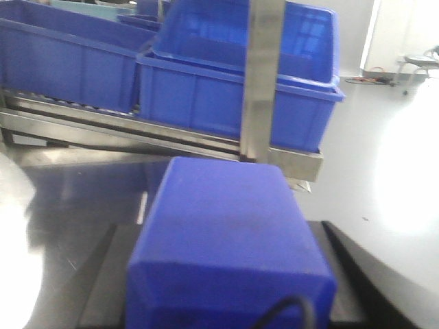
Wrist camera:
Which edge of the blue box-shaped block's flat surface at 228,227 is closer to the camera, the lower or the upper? Lower.
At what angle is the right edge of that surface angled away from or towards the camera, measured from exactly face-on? 7° away.
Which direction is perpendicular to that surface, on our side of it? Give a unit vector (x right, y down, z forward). [0.05, -0.92, -0.40]
